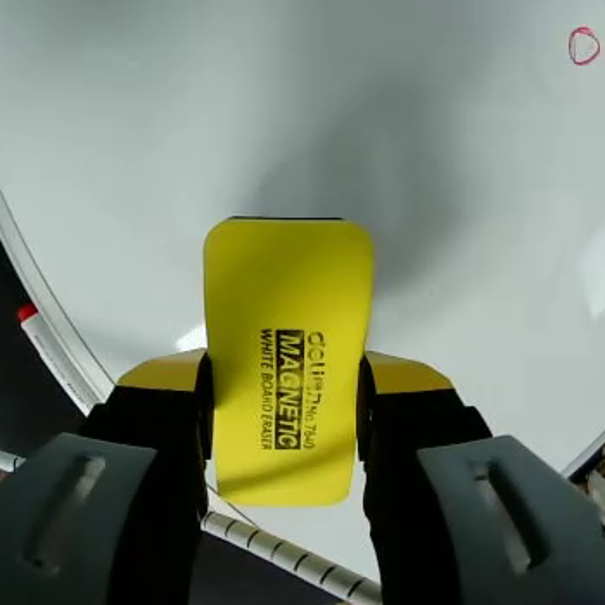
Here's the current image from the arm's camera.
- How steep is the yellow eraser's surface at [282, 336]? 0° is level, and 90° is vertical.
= 4°
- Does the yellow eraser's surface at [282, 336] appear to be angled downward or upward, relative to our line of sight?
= Down
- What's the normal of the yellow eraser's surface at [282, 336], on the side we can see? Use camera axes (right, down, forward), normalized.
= [0.03, 0.21, -0.98]
